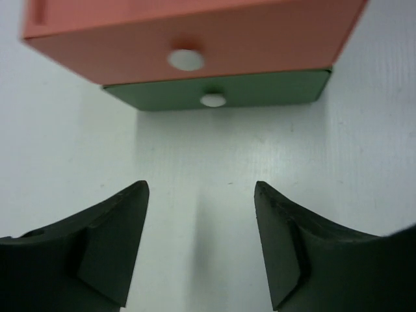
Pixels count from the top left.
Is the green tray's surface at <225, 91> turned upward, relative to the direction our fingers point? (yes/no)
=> no
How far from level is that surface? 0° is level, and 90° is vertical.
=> 89°
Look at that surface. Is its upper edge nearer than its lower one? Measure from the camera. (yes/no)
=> yes
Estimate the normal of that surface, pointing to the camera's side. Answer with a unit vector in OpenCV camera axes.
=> x=-0.03, y=0.99, z=-0.13
